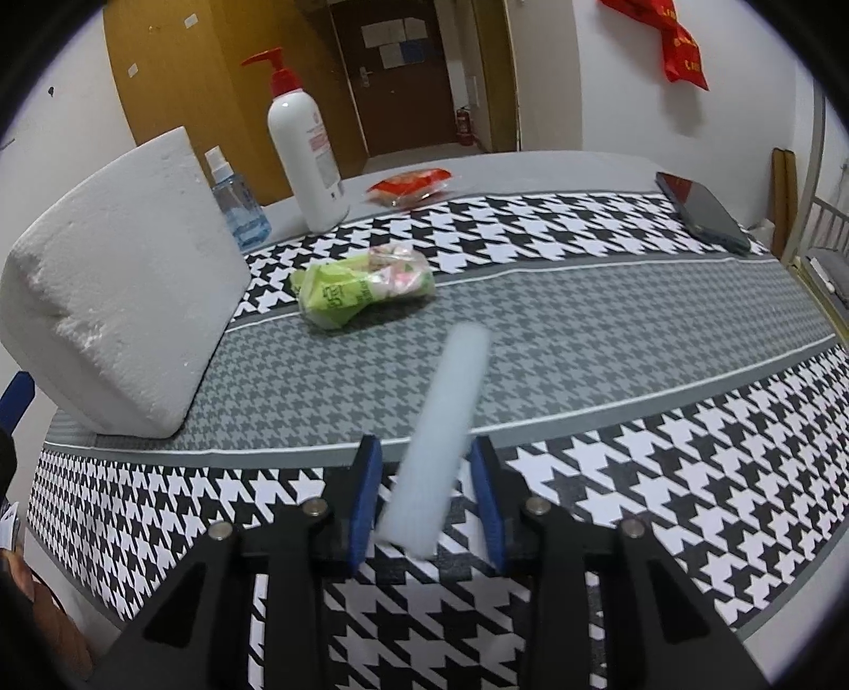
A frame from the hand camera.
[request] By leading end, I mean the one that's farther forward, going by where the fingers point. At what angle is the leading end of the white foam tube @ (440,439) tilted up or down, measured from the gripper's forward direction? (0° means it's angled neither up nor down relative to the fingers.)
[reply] Up by 40°
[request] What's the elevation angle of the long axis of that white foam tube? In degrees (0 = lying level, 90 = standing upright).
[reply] 1°
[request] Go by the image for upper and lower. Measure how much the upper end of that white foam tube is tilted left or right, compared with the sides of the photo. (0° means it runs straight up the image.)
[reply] Right by 16°
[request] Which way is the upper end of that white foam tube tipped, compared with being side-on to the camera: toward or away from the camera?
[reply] Away
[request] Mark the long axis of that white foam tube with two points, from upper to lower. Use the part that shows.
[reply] (472,321) and (404,555)
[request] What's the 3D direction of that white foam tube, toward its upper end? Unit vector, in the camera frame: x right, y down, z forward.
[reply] [0.28, -0.75, 0.59]
